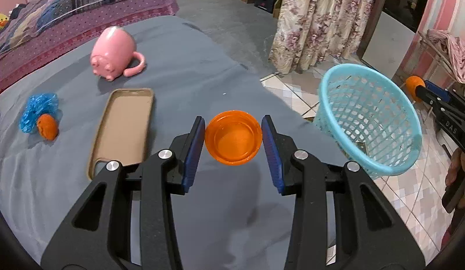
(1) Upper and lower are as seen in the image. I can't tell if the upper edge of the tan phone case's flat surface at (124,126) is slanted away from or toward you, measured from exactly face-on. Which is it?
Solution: away
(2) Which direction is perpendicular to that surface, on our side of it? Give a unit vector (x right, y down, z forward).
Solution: [0.06, -0.47, -0.88]
